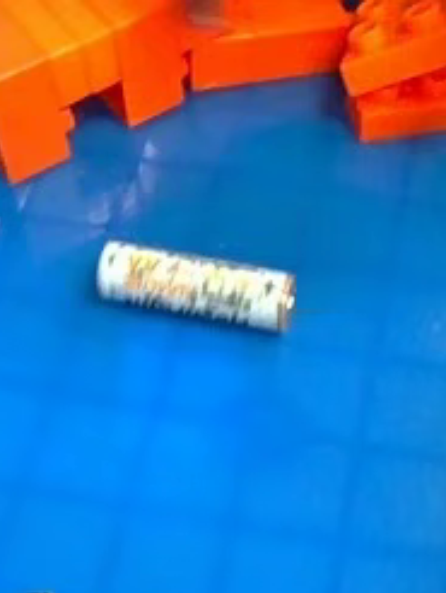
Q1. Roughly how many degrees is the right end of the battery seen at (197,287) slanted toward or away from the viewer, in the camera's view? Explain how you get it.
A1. Ends: right (293,306); left (98,268)
Axis, left to right (right, down, forward): (0.96, 0.17, -0.20)
Result: Toward by 13°

